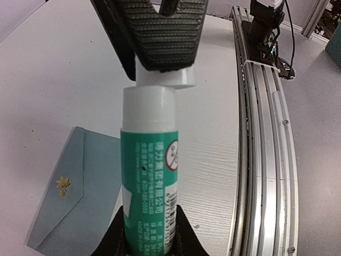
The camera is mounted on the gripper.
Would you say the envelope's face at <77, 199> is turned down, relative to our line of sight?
no
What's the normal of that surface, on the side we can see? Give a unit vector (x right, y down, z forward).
x=0.11, y=-0.51, z=-0.86
